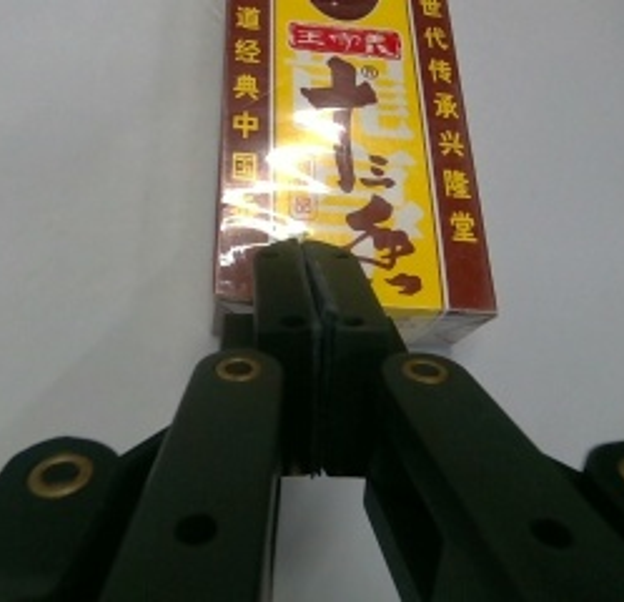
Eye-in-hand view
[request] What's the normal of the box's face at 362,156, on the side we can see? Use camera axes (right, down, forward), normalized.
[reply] (0.17, -0.34, -0.93)
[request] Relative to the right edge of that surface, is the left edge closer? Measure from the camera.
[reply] yes
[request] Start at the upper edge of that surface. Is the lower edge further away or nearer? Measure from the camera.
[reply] nearer
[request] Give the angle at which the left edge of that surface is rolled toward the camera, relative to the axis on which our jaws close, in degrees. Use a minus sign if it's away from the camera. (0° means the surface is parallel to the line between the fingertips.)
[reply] 5
